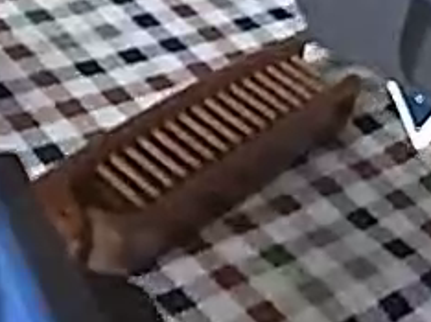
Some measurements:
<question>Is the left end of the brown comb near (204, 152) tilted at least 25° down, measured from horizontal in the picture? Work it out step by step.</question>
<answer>Ends: left (61, 242); right (343, 56)
Result: yes</answer>
